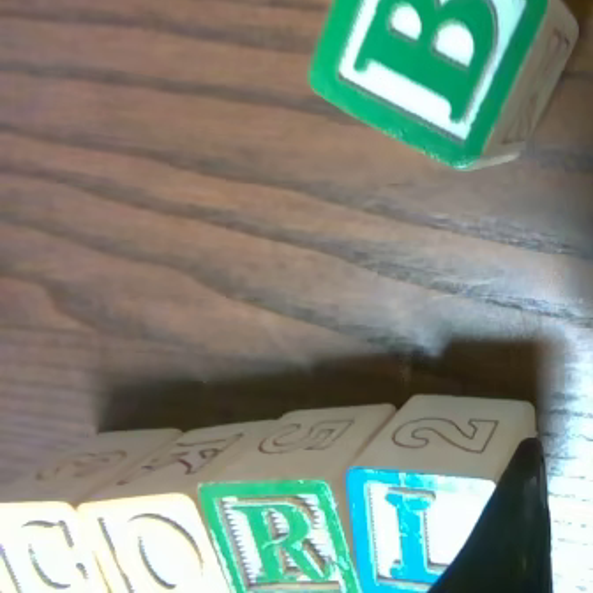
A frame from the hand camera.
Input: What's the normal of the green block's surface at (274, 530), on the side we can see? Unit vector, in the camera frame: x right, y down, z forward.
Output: x=-0.54, y=0.27, z=-0.79
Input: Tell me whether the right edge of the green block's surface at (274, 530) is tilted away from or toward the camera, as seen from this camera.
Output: toward
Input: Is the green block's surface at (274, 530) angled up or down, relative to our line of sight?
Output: down
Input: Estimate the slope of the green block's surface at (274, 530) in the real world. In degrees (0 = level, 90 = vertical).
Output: 1°
